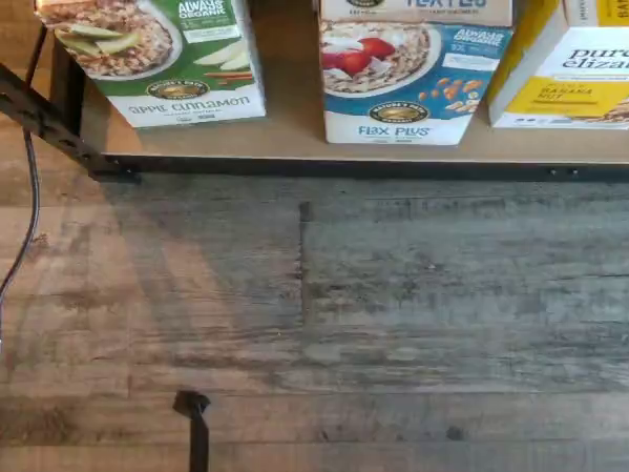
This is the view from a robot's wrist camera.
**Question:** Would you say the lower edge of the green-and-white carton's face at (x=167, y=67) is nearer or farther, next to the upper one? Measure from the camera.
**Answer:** Farther

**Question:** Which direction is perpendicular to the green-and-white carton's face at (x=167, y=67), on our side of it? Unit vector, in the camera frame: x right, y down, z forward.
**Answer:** (0.09, 0.97, -0.21)

